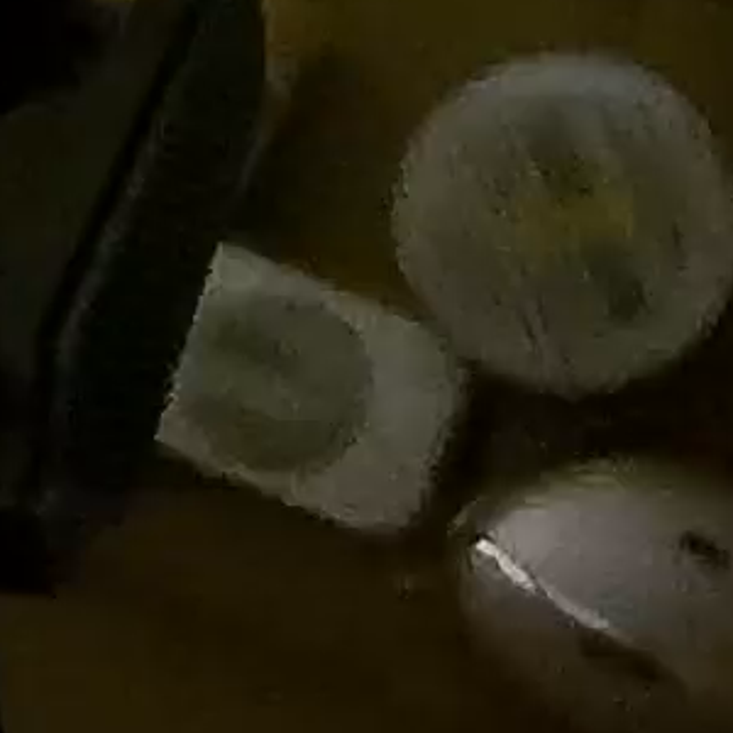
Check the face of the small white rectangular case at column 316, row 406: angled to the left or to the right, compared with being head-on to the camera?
left

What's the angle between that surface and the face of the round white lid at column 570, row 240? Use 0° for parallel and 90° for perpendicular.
13 degrees

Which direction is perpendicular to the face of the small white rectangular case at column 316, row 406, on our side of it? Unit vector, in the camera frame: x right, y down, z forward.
x=-0.12, y=-0.14, z=-0.98

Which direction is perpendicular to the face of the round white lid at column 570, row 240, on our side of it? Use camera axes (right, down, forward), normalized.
x=-0.25, y=0.05, z=-0.97

